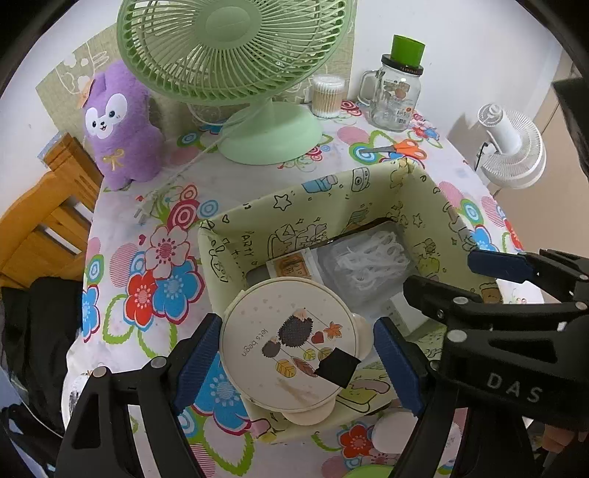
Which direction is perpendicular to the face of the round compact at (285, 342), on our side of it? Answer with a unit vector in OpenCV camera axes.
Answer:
x=0.03, y=-0.48, z=-0.88
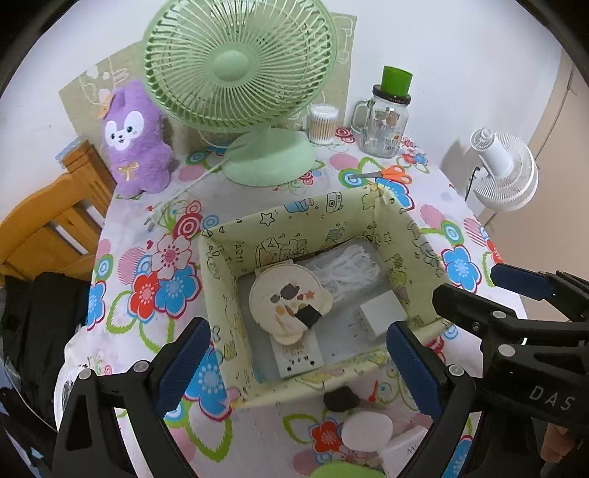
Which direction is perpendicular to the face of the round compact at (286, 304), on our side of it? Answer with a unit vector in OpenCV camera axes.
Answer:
x=-0.11, y=-0.51, z=-0.86
